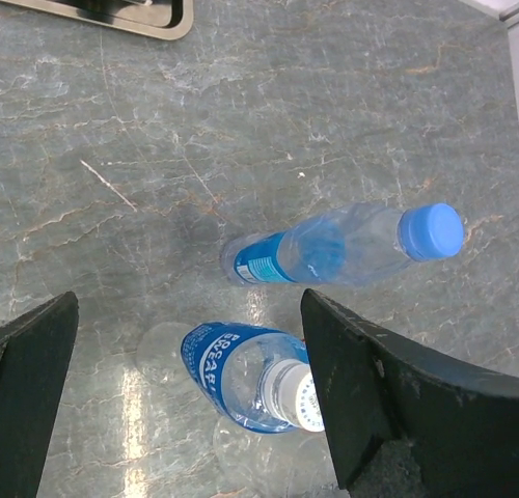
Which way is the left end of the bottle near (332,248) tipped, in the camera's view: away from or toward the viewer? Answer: away
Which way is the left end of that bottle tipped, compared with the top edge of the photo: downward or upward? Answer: down
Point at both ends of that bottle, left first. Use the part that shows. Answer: (221,265) and (463,228)
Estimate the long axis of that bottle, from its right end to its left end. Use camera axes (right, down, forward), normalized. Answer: (-0.69, 0.13, 0.71)
